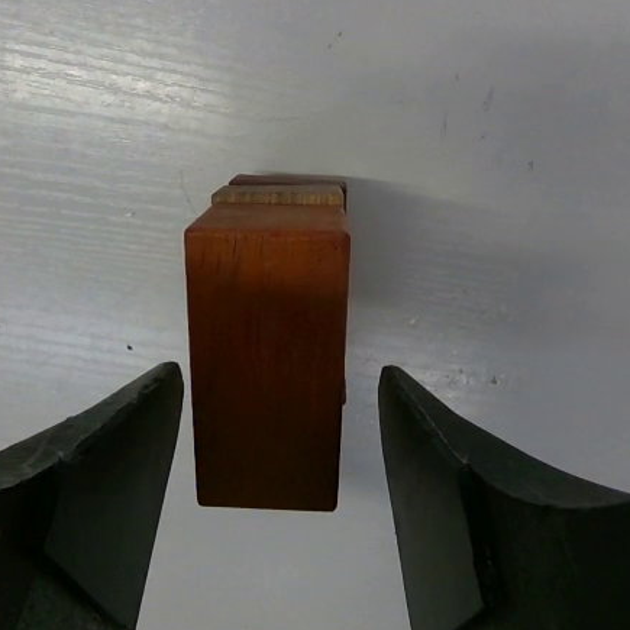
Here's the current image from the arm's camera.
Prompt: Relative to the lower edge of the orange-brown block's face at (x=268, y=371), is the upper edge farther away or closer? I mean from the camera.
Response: Closer

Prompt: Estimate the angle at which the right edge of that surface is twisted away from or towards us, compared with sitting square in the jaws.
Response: 3° towards

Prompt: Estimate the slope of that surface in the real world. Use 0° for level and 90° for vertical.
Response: 2°

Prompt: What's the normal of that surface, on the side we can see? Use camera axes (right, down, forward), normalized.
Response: (-0.03, 0.33, -0.94)

